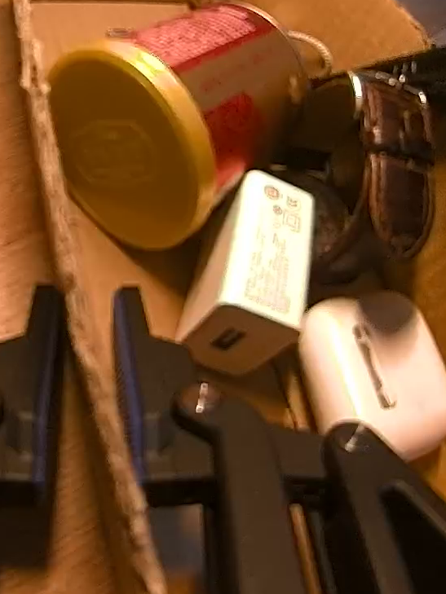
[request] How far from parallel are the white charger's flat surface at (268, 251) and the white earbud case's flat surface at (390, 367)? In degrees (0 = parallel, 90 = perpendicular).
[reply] 8°
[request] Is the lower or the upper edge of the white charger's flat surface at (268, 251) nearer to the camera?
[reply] lower
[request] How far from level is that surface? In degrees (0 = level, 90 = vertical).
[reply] 2°
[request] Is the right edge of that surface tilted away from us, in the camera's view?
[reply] yep
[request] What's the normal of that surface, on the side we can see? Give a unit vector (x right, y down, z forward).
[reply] (0.39, -0.40, -0.83)
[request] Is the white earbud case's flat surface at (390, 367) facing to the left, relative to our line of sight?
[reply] nope
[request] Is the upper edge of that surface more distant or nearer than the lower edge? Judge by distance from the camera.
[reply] more distant
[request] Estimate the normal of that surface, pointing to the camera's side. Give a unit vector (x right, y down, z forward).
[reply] (0.34, -0.52, -0.78)
